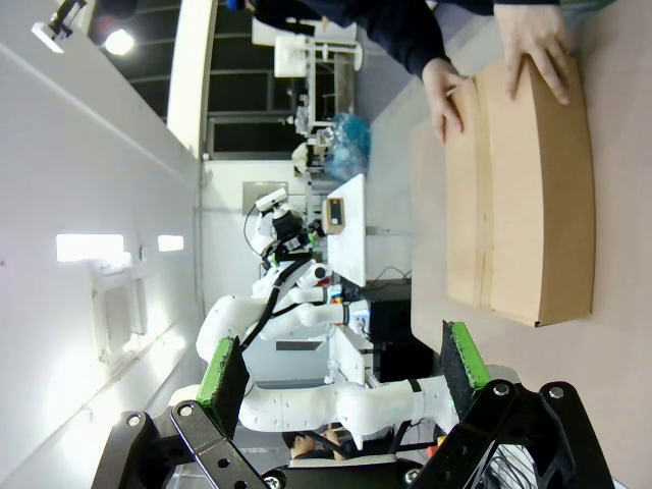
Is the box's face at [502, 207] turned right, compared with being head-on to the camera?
no
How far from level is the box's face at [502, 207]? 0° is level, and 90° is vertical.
2°
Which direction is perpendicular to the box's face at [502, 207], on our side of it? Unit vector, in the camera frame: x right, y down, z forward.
x=-0.99, y=0.03, z=-0.11
